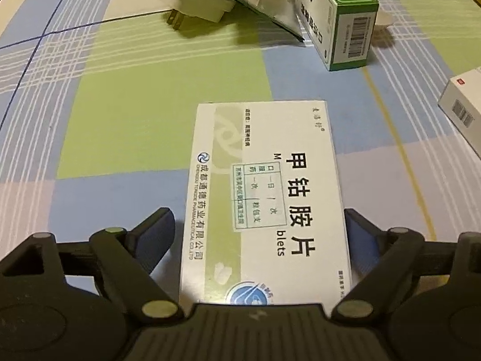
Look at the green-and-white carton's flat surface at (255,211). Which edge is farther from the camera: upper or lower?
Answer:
Upper
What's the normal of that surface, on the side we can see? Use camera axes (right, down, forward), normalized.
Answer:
(-0.05, -0.50, -0.87)
